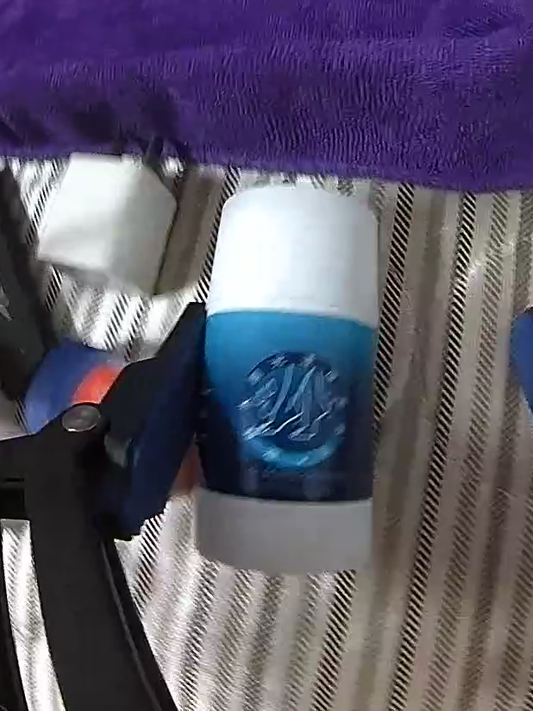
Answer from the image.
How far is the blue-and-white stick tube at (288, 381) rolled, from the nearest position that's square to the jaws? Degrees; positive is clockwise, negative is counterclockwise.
0
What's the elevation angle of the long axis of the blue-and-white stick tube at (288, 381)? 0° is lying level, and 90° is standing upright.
2 degrees
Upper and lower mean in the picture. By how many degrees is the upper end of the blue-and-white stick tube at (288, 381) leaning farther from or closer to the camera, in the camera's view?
3 degrees farther from the camera
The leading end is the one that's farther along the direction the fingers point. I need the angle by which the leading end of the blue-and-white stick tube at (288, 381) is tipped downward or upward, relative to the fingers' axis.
50 degrees upward
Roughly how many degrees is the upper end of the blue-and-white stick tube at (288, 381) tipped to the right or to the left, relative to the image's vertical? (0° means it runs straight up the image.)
2 degrees to the right
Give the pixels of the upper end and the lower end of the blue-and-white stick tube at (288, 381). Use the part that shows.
(298, 186) and (285, 574)
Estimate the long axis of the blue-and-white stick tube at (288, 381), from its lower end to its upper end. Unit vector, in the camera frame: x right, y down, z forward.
(0.06, -0.99, 0.09)
